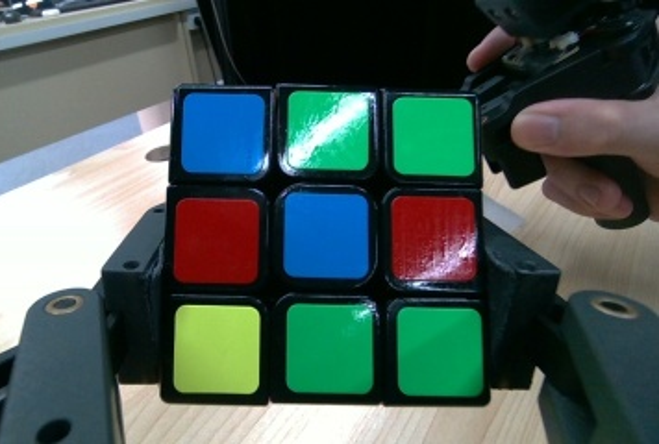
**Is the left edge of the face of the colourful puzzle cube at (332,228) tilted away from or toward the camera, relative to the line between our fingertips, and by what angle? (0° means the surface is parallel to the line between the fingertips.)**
0 degrees

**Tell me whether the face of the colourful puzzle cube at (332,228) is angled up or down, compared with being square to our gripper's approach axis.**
Up

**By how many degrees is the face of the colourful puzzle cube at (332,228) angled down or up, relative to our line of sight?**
Up by 6 degrees

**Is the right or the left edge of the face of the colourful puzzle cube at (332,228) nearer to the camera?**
The left edge

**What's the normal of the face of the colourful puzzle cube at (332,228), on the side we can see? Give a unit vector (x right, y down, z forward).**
(0.15, -0.12, -0.98)

